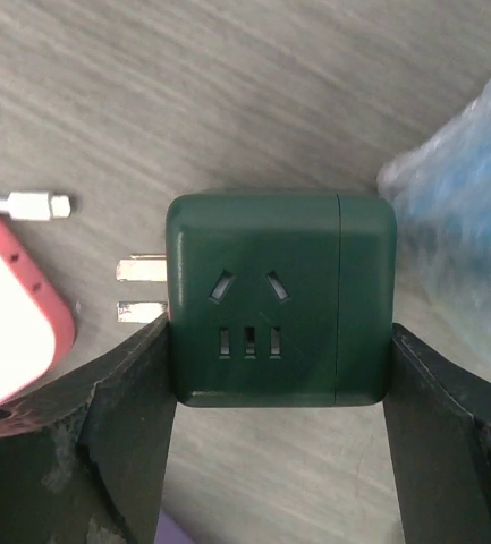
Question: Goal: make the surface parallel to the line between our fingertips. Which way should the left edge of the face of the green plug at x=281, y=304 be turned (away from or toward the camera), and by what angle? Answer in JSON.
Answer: {"turn": "away", "degrees": 1}

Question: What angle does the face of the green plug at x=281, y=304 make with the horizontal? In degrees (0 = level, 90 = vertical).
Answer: 1 deg

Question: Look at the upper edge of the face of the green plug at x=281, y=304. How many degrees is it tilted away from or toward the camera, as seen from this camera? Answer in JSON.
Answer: {"direction": "toward", "degrees": 14}

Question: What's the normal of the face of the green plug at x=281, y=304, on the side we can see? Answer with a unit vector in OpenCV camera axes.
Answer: [-0.07, 0.18, -0.98]

